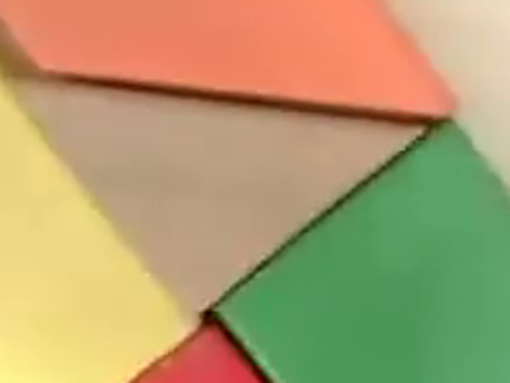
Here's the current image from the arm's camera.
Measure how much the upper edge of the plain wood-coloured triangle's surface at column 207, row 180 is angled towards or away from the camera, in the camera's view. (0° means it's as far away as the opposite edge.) 5° towards the camera
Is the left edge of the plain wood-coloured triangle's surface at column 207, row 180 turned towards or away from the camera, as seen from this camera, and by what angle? 7° away from the camera
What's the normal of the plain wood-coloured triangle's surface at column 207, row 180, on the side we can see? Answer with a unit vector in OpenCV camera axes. [-0.08, 0.09, -0.99]
